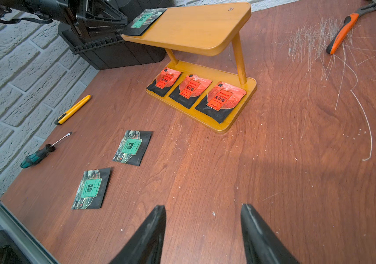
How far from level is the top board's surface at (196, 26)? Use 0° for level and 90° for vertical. 1 deg
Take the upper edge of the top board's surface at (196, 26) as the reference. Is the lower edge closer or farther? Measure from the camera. closer
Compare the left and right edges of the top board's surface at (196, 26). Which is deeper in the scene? the left edge
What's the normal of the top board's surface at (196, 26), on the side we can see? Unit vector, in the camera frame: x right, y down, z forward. [-0.42, -0.48, -0.77]
